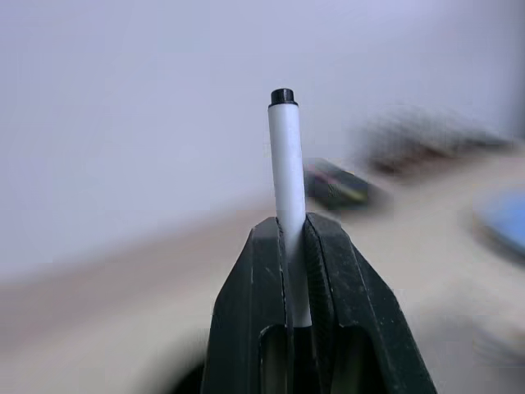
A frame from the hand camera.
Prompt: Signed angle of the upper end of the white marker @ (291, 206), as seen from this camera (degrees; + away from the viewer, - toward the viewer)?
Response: 6

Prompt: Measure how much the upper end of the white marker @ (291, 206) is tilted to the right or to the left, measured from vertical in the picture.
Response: 5 degrees to the left.

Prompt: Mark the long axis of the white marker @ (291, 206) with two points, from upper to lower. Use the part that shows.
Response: (280, 89) and (302, 326)

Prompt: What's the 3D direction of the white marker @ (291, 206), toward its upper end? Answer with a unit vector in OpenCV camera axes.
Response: [-0.08, -0.99, 0.12]

